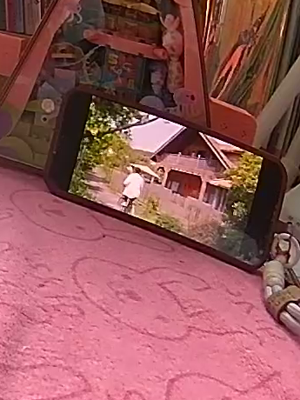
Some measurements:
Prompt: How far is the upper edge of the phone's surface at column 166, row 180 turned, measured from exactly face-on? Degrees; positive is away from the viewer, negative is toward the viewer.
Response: 8

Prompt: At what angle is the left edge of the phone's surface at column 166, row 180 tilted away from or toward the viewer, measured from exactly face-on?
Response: 2 degrees toward

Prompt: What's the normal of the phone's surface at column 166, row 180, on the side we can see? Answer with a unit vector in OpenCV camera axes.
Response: x=0.01, y=-0.11, z=-0.99

